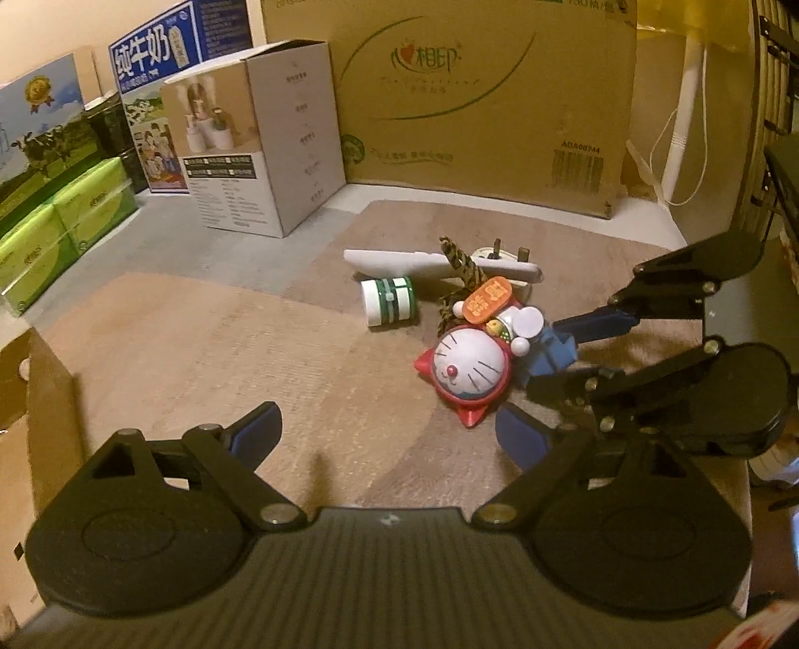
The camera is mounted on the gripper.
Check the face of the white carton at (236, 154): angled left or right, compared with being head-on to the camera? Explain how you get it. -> Normal (right, down, forward): x=-0.36, y=0.68, z=-0.64
Result: Left.
